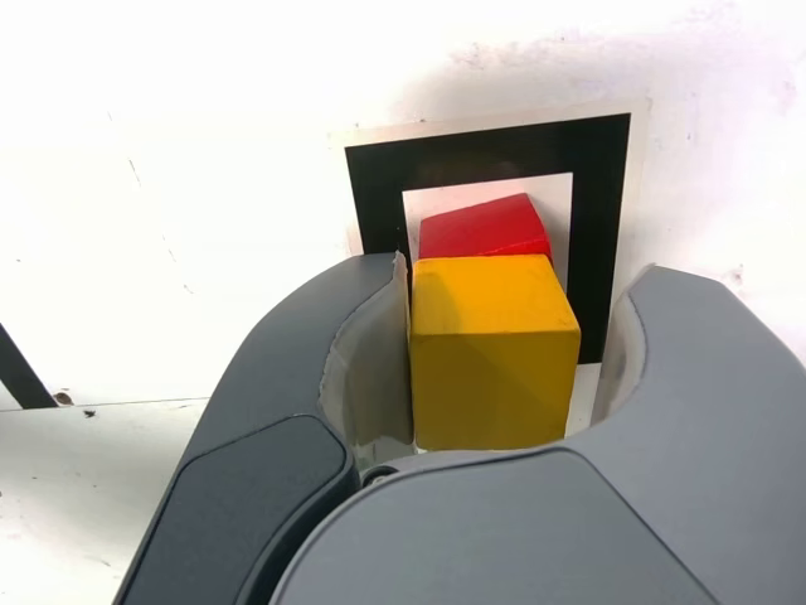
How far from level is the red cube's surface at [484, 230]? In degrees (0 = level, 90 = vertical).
89°.
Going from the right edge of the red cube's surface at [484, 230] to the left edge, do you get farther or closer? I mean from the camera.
Farther.
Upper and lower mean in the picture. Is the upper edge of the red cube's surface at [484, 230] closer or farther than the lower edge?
Farther.
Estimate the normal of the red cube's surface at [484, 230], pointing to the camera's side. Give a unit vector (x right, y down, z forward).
[-0.23, -0.84, -0.49]
